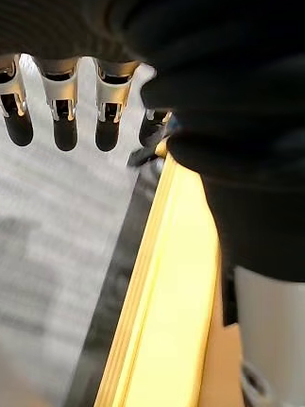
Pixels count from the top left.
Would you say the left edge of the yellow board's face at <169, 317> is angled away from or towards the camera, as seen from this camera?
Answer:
towards
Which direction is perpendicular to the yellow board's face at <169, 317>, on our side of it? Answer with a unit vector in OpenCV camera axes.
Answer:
(0.59, -0.17, -0.79)
